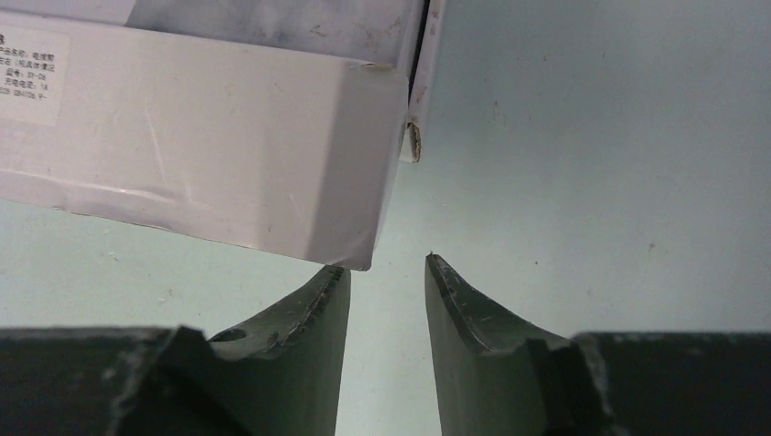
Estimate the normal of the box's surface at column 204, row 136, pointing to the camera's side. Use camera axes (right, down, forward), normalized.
(-0.10, -0.03, -0.99)
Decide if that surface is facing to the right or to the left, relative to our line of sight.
Left
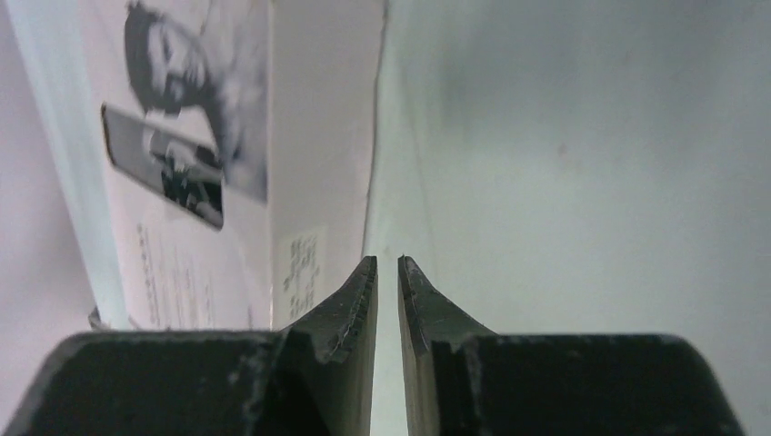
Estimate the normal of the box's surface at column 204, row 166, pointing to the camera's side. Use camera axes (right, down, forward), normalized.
(-0.60, 0.25, -0.76)
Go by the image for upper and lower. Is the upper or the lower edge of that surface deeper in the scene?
Lower
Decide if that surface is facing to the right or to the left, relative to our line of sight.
Left
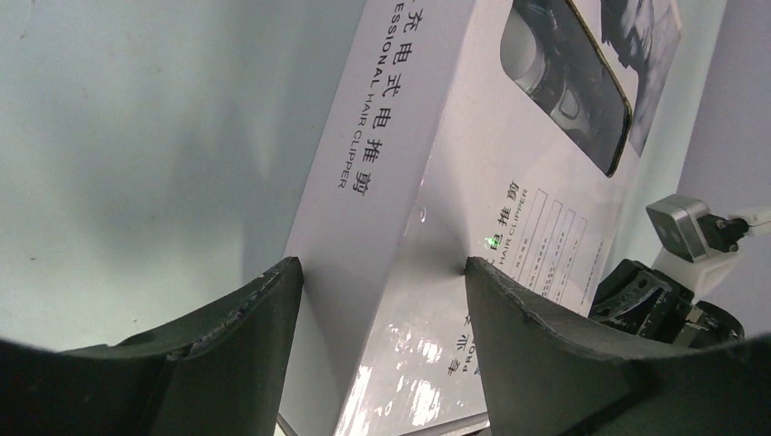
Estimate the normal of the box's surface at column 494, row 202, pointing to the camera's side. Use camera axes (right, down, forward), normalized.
(0.65, 0.19, -0.74)
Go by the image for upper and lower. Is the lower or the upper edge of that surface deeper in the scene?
Lower
